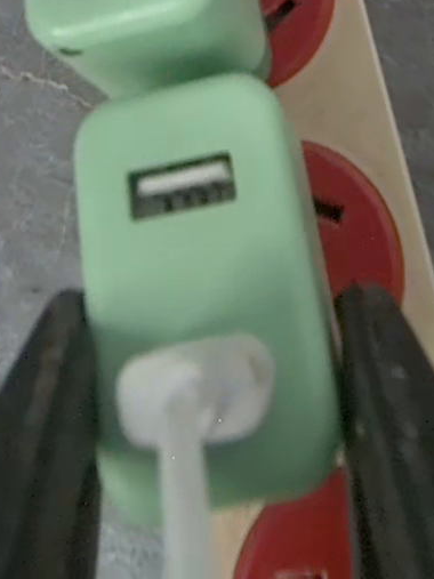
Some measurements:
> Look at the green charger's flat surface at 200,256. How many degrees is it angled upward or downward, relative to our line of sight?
3 degrees upward
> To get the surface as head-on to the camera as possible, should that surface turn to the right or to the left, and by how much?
Turn it 10 degrees to the right
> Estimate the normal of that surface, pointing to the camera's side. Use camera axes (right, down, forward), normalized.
(-0.15, -0.02, -0.99)
